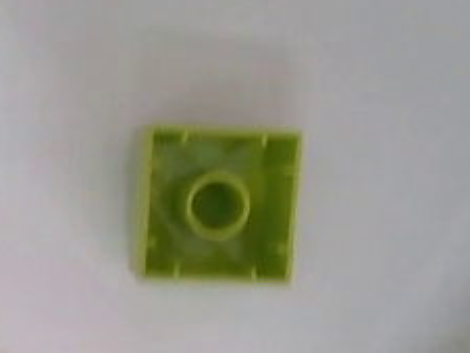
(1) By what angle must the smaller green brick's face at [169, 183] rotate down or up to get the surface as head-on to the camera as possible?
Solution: turn it up by 1 degree
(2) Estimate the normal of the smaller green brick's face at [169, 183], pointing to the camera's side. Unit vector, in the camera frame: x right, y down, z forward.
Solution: (0.18, 0.01, -0.98)
